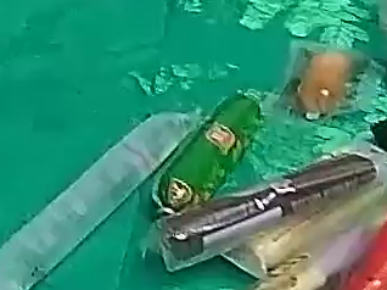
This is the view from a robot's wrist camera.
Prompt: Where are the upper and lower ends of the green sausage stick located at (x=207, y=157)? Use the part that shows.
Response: (x=260, y=97) and (x=154, y=219)

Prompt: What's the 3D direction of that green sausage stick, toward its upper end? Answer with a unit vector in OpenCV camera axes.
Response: (0.47, -0.51, 0.72)

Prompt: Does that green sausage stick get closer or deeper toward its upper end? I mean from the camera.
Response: deeper

